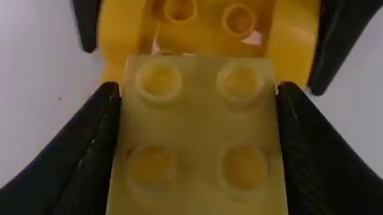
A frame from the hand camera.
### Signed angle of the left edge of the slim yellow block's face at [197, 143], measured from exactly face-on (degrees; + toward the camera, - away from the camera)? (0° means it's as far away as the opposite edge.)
2

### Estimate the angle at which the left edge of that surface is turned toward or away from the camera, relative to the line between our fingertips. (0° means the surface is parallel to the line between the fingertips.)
Toward by 2°.

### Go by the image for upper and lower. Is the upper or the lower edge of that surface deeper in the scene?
Upper.

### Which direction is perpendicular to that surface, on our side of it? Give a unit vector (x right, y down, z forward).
[0.02, -0.22, -0.97]

